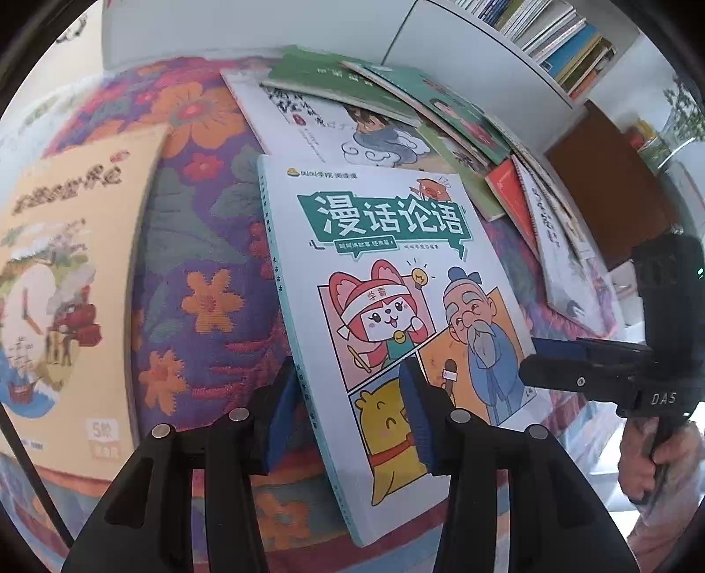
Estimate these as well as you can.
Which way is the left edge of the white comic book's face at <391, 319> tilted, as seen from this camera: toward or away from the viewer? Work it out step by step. Normal (right, down, forward): [0.36, -0.40, -0.84]
Result: Toward the viewer
